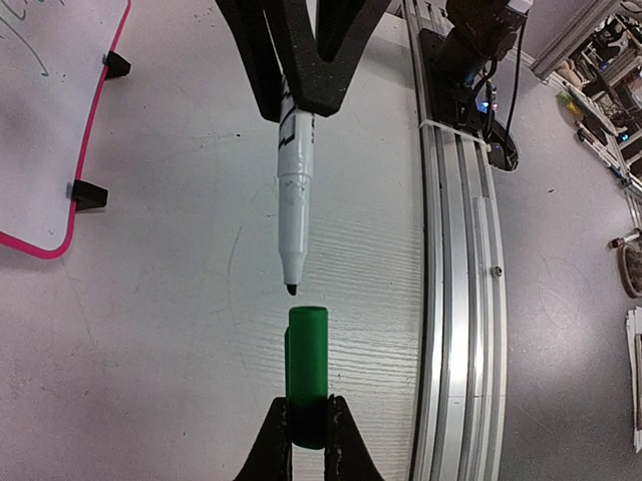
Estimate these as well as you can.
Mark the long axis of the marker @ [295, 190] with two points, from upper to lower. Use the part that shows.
[298, 84] and [293, 295]
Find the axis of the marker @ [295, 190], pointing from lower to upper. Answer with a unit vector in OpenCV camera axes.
(0.02, -1.00, 0.01)
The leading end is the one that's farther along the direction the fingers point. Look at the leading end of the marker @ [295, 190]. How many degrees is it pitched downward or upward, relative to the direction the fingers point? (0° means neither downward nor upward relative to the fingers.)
63° up
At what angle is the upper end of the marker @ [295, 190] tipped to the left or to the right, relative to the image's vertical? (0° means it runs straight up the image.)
2° right
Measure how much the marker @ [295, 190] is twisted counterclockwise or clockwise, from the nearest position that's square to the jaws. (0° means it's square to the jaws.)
2° CW
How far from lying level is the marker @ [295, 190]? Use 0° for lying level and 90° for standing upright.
21°
